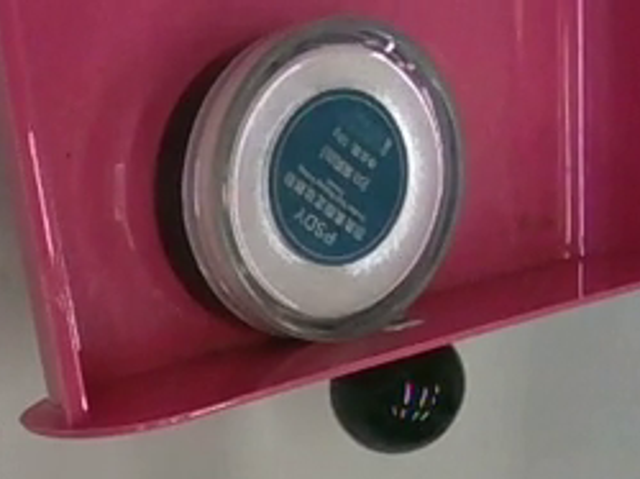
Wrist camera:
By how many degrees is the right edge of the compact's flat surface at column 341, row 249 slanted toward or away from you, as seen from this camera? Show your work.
Normal (right, down, forward): (0.54, -0.17, -0.82)
Result: 34° away from me.

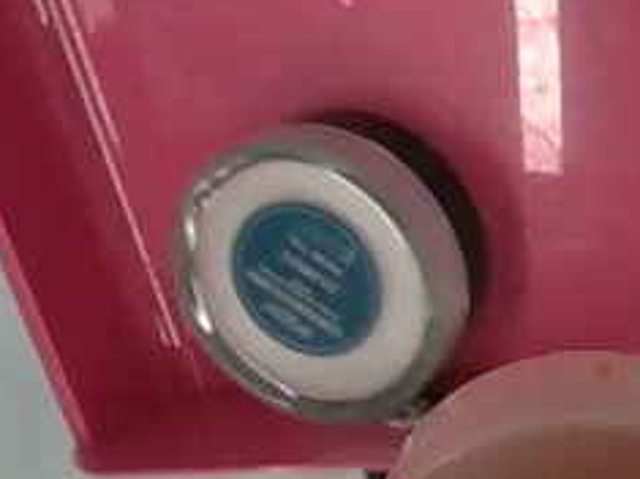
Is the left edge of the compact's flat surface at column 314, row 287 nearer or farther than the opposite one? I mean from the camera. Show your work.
Normal (right, down, forward): (-0.49, 0.33, -0.81)
Result: Farther.

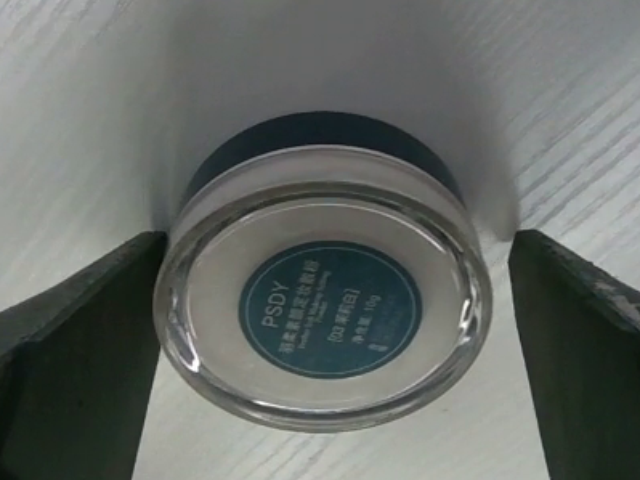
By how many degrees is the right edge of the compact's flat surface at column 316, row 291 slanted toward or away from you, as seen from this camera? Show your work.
Normal (right, down, forward): (0.02, 0.58, -0.81)
Result: 1° away from me.

